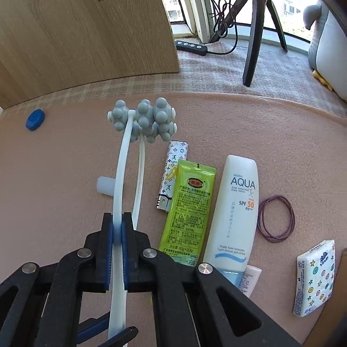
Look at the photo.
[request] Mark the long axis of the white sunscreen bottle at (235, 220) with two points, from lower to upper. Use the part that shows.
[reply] (219, 284) and (240, 155)
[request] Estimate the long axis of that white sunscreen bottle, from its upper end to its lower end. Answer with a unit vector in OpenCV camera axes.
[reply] x=-0.20, y=0.90, z=-0.39
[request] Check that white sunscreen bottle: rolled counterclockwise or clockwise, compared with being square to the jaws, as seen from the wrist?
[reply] clockwise
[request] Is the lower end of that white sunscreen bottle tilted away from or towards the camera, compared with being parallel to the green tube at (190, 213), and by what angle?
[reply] 2 degrees towards the camera
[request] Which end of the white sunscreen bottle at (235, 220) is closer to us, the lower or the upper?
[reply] the lower end
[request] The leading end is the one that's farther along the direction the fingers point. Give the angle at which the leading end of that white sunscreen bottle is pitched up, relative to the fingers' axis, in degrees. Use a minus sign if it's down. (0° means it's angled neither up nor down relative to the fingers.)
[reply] 56
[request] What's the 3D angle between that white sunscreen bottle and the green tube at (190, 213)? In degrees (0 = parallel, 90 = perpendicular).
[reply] 2 degrees
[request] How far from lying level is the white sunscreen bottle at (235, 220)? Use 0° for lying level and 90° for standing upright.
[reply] 4 degrees
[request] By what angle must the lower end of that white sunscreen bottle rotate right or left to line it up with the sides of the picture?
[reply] turn it 9 degrees right
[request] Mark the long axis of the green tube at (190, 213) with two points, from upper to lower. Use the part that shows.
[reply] (200, 162) and (175, 262)
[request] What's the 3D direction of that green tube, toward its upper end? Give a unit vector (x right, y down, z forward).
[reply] x=0.21, y=-0.91, z=0.35
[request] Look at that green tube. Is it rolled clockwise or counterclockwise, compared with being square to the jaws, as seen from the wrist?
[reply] clockwise
